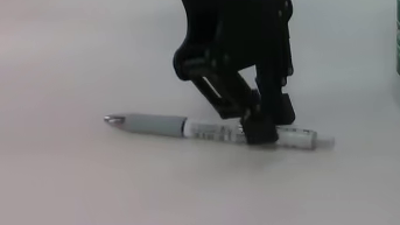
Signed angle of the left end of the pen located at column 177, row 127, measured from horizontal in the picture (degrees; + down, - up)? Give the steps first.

Ends: left column 103, row 120; right column 248, row 134
Result: -6

